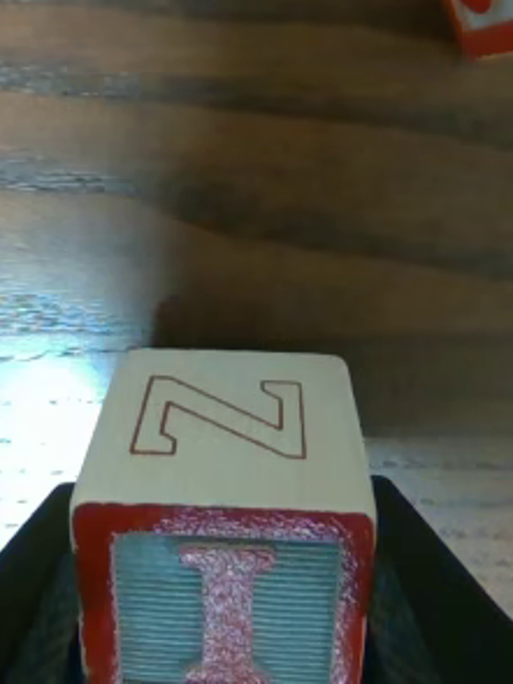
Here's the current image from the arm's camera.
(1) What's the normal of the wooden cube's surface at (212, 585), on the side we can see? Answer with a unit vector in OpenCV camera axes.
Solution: [0.02, 0.42, -0.91]
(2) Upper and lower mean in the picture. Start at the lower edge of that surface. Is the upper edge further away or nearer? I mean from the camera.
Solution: Nearer.
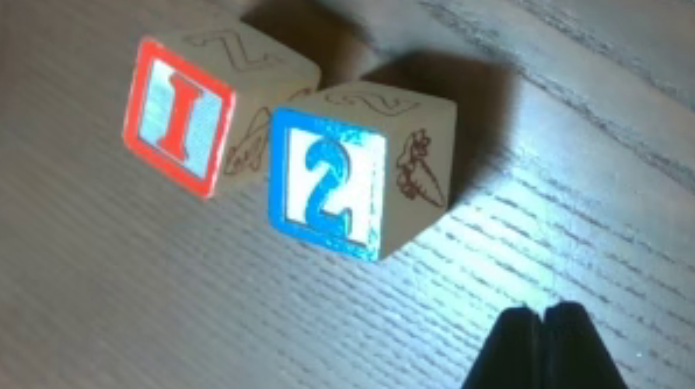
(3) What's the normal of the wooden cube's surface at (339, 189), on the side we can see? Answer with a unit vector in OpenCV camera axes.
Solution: [-0.56, 0.31, -0.77]
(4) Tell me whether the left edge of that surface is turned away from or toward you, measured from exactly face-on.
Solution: Away from me.
